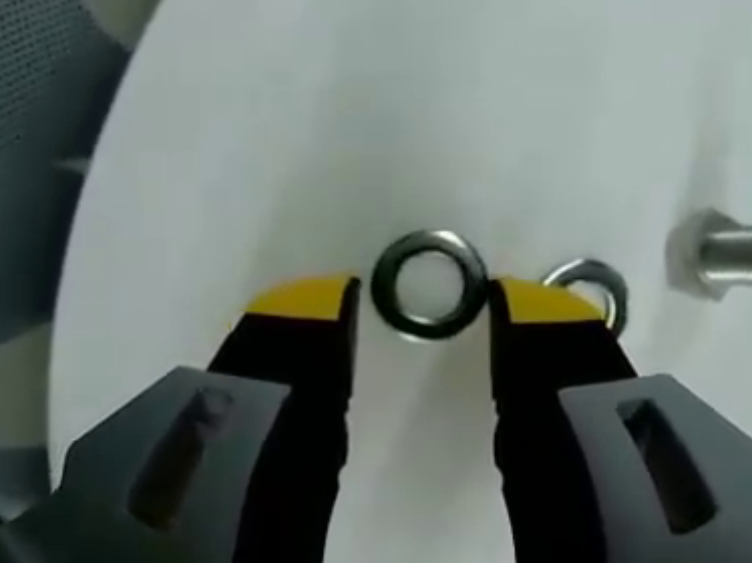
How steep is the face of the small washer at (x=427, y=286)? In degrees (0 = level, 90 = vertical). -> 1°
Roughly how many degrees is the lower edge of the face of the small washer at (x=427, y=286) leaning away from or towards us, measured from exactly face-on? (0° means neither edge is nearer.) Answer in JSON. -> {"direction": "away", "degrees": 8}
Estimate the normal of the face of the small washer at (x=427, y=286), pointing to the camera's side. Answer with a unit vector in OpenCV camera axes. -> (-0.10, 0.12, -0.99)
